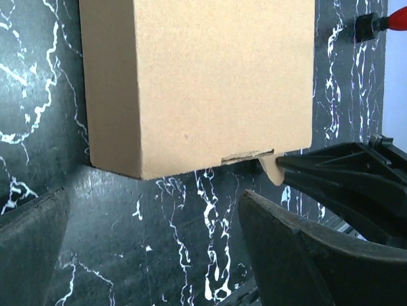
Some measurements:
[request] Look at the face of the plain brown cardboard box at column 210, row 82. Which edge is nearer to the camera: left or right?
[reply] left
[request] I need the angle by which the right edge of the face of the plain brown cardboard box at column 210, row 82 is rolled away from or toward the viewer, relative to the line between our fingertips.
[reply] away by 37°
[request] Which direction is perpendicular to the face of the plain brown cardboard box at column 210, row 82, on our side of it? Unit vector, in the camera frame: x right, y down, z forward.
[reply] (0.72, 0.07, -0.69)
